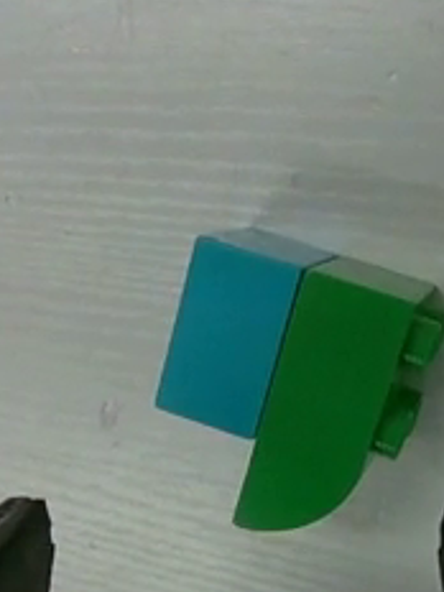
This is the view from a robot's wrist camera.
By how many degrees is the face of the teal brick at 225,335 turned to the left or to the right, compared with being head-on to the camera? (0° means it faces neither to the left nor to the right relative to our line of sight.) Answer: Left by 18°.
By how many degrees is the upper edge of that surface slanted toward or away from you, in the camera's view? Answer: Toward by 8°.
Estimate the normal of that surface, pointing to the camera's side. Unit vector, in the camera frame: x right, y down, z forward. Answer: (-0.31, 0.09, -0.94)
